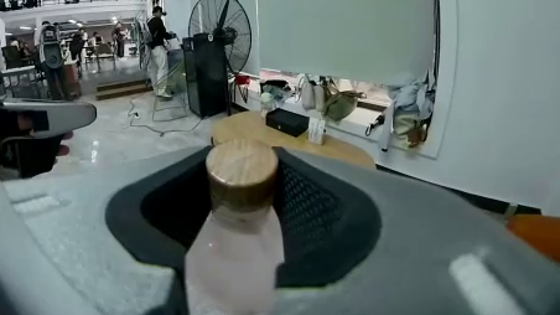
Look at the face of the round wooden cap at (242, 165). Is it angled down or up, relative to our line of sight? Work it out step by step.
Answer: Normal (right, down, forward): x=0.11, y=-0.55, z=-0.83
Result: up
